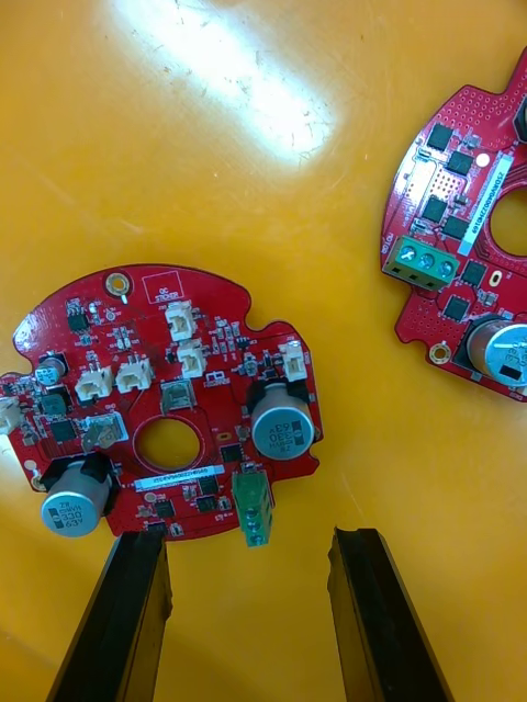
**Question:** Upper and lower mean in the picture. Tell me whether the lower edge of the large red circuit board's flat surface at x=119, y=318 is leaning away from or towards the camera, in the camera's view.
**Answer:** away from the camera

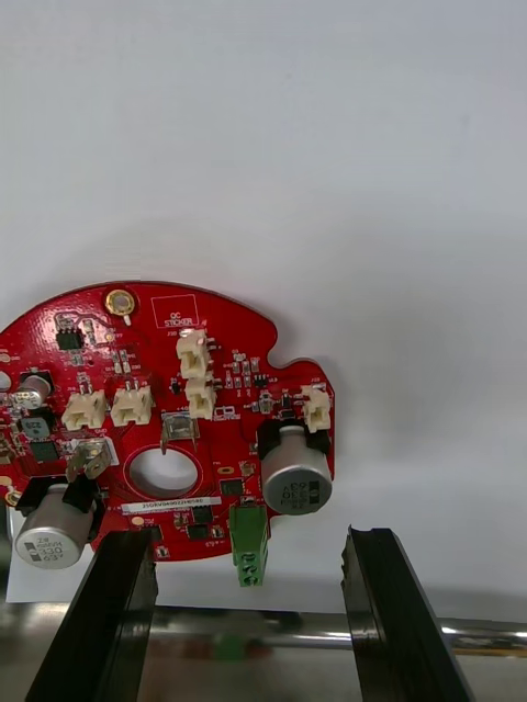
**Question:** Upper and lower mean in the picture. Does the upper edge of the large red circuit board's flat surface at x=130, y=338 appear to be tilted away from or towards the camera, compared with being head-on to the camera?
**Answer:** towards the camera

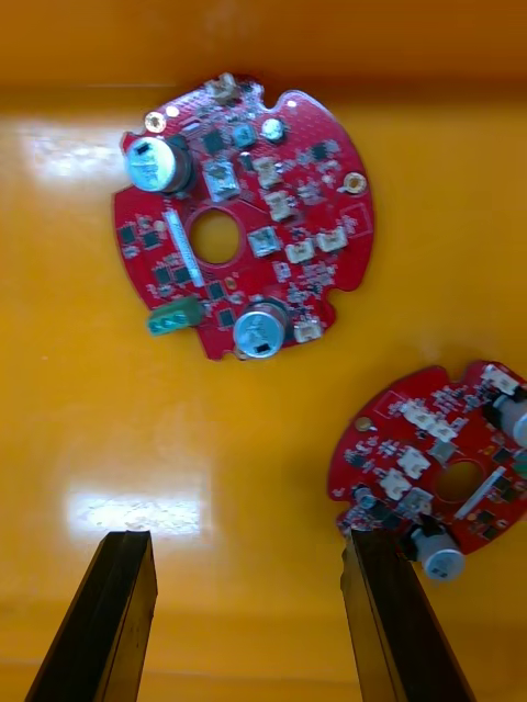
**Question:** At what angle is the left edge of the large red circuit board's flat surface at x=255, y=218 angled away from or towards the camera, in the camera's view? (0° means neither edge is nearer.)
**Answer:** 12° away from the camera

